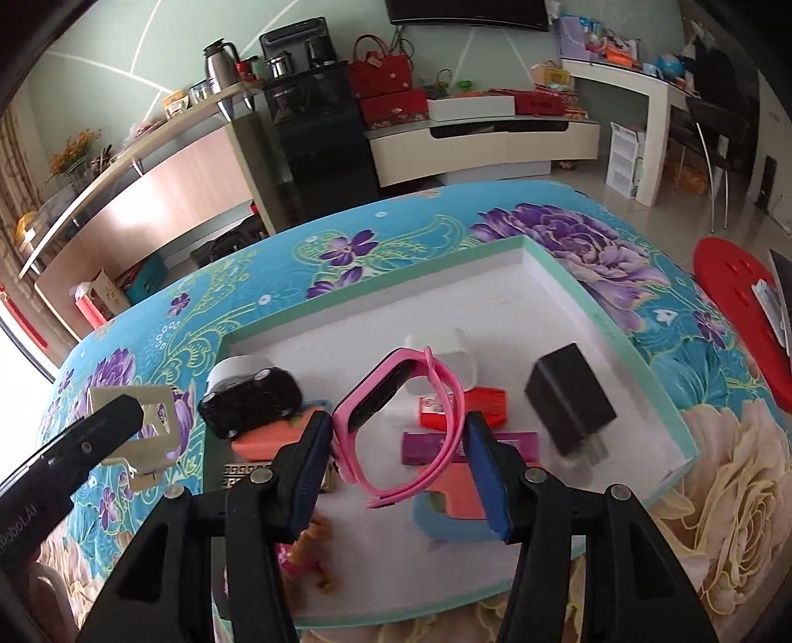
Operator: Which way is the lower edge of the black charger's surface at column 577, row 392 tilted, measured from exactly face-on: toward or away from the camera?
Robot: Toward.
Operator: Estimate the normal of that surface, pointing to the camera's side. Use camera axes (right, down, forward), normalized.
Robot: x=-0.20, y=-0.57, z=-0.80
